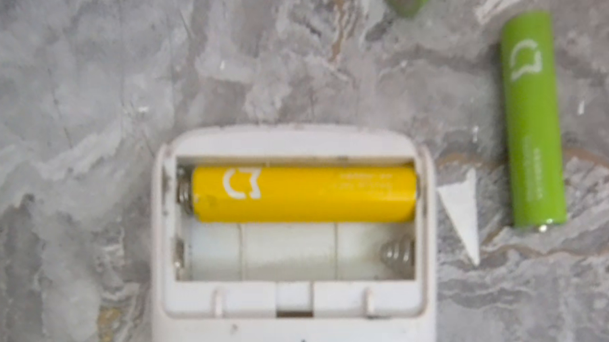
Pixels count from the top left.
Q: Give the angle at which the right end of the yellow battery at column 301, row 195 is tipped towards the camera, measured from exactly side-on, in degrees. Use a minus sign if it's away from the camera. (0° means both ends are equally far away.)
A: -1
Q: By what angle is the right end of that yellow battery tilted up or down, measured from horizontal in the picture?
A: 0 degrees
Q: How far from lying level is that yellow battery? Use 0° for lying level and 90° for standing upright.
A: 6 degrees
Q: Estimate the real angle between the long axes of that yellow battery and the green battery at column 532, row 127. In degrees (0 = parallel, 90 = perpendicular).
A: 85 degrees
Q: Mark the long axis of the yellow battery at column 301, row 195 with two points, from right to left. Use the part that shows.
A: column 416, row 196 and column 187, row 194
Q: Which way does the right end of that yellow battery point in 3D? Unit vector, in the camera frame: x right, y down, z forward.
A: x=1.00, y=0.01, z=0.02
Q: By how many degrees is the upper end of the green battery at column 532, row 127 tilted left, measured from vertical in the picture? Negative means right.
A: 3
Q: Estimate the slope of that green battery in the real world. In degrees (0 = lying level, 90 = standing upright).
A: 1 degree
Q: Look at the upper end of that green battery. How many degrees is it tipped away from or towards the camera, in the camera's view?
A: 16 degrees away
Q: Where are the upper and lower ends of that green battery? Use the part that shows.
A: column 526, row 12 and column 537, row 230
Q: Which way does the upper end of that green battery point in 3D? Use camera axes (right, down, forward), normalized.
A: x=-0.07, y=-0.96, z=0.25
